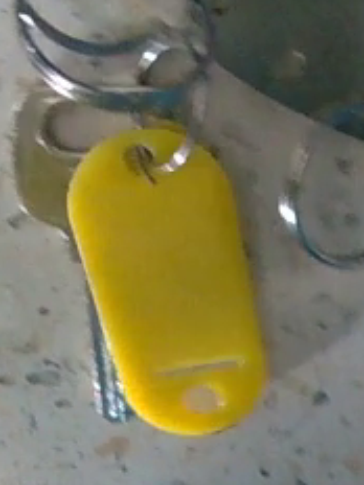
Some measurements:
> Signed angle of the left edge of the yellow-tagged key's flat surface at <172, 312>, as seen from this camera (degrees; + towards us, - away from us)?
1
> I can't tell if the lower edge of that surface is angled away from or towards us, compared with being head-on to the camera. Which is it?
away from us
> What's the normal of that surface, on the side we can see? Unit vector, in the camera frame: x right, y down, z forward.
x=0.03, y=0.36, z=-0.93
